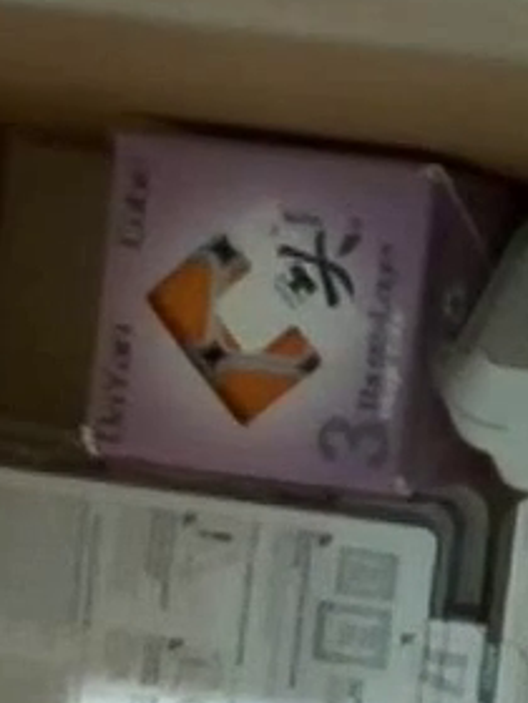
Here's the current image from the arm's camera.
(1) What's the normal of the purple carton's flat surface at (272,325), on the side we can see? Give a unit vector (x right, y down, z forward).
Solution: x=-0.42, y=-0.08, z=-0.91
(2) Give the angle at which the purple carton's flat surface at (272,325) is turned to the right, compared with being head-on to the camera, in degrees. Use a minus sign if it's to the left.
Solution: -24
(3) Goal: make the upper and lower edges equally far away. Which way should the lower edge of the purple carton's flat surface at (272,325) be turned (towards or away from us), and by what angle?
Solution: turn it 6° away from us
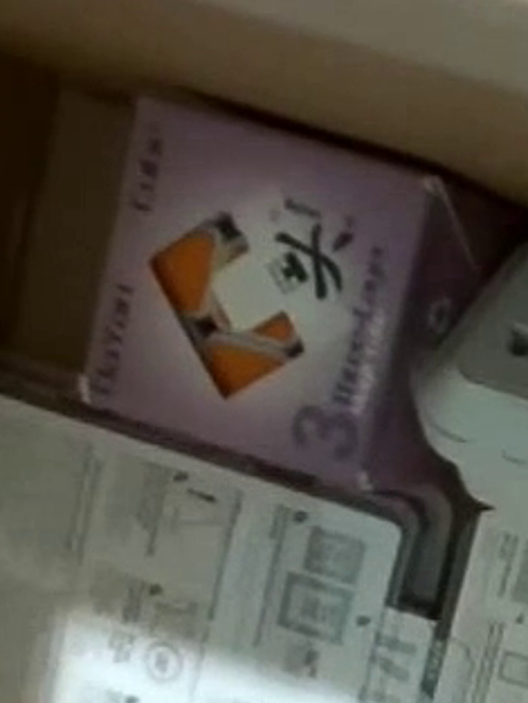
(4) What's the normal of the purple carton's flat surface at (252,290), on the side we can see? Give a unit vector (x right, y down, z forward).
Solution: x=-0.45, y=-0.12, z=-0.89
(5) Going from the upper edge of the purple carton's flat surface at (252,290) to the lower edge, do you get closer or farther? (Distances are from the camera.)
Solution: closer
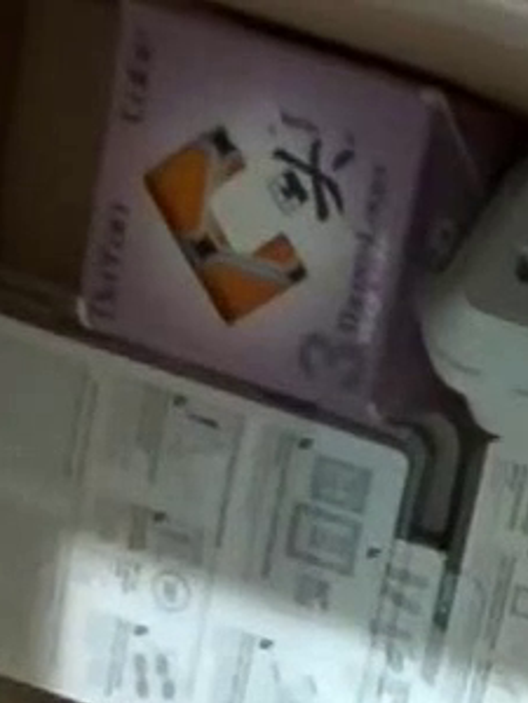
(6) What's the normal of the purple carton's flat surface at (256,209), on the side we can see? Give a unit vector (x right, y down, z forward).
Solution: x=-0.44, y=-0.05, z=-0.90
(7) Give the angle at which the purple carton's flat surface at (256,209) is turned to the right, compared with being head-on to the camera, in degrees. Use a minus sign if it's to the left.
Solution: -26
